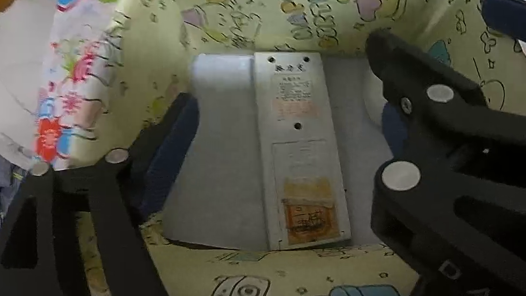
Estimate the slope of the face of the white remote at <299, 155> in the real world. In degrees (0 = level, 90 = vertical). 7 degrees
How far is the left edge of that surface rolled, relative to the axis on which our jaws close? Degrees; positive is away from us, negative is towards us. -7
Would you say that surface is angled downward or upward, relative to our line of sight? Up
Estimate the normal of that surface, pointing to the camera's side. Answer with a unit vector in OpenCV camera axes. x=0.07, y=-0.21, z=-0.98
